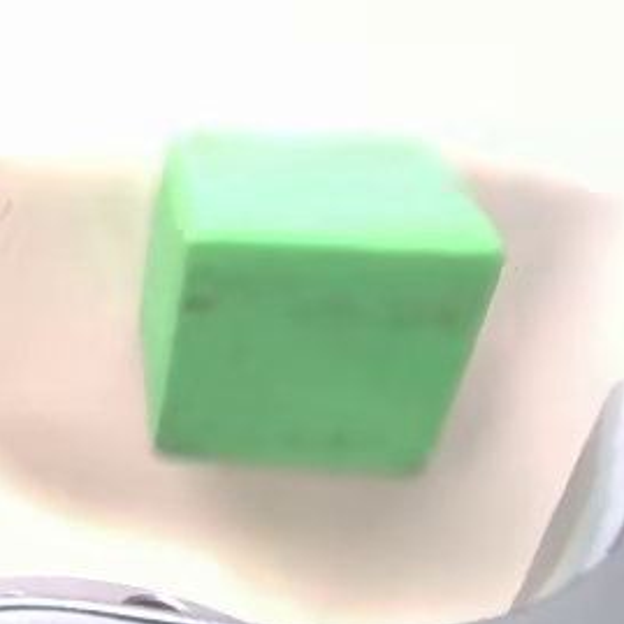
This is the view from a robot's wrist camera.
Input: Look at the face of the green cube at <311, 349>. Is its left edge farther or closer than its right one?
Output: closer
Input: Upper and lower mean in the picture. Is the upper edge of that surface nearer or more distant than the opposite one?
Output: nearer
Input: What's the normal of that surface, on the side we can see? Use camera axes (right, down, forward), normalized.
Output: [0.20, 0.54, -0.82]
